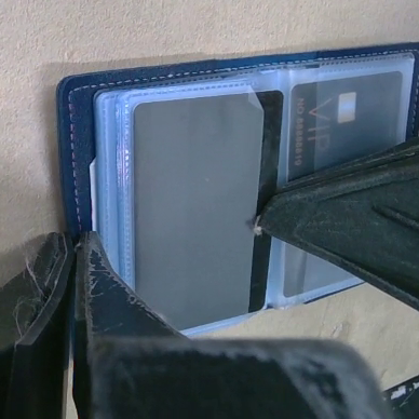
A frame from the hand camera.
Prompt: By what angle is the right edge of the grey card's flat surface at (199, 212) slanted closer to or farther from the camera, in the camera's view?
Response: 35° farther

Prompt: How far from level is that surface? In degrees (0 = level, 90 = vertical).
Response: 1°

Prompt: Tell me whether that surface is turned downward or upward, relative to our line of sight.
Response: down

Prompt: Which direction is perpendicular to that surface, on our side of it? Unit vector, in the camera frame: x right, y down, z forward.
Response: (0.56, 0.30, -0.77)

